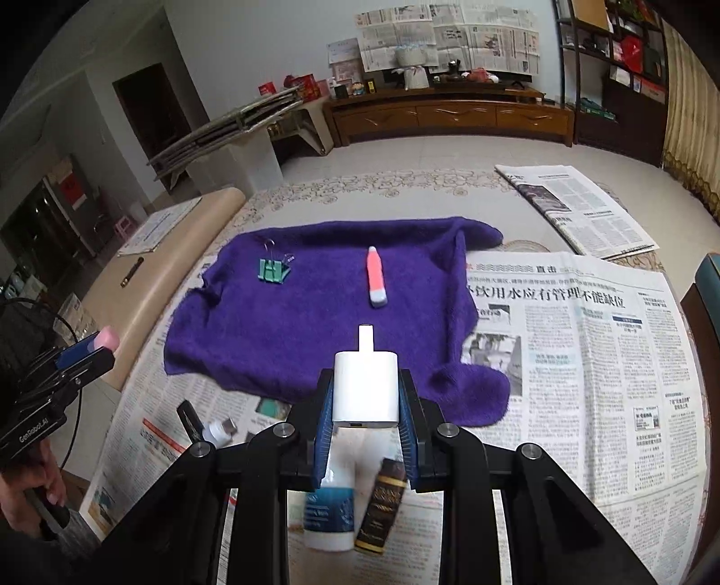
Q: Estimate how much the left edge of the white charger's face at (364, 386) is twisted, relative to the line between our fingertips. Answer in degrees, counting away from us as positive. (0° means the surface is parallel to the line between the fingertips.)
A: 4
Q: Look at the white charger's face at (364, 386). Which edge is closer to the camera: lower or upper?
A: Lower.
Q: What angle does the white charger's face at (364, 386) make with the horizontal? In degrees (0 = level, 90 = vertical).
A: 11°.
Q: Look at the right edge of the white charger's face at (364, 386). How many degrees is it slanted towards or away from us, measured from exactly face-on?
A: Towards by 4°.
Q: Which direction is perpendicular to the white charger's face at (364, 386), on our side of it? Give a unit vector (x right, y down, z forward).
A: (-0.08, -0.58, -0.81)
